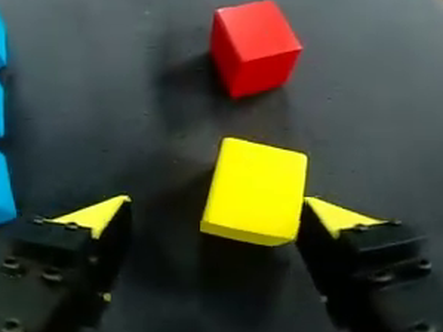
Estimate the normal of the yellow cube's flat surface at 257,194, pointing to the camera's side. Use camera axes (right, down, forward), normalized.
(0.12, -0.29, -0.95)

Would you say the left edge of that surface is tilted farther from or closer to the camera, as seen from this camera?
Closer

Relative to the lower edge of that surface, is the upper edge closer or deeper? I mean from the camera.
Deeper

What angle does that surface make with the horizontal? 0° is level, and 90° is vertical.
1°

